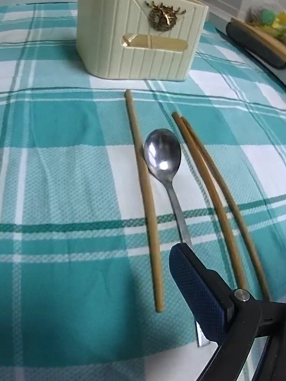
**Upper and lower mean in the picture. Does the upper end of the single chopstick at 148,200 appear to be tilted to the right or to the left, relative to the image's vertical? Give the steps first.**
Ends: upper 125,89; lower 159,312
Result: Left.

